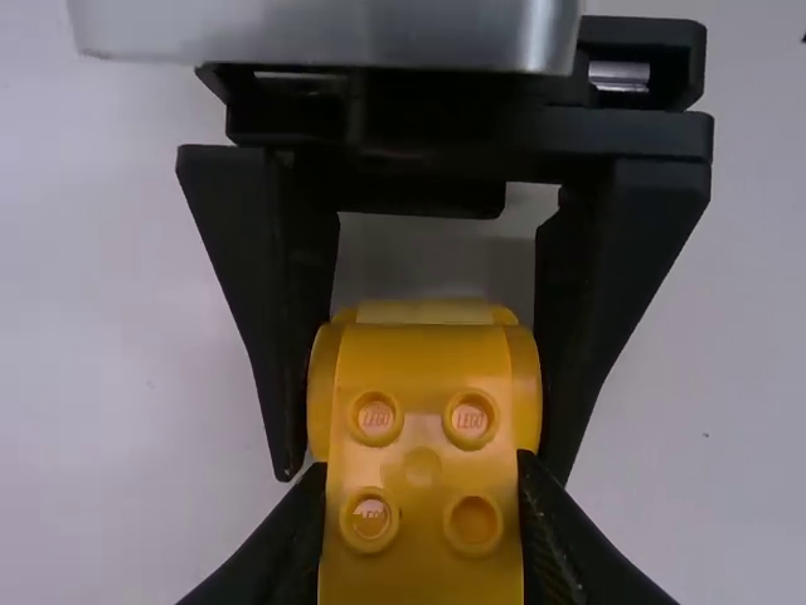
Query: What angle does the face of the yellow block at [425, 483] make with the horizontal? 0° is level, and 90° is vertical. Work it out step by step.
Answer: Normal (right, down, forward): [-0.01, -0.40, -0.92]
Up: [-0.03, -0.41, -0.91]
Result: 1°
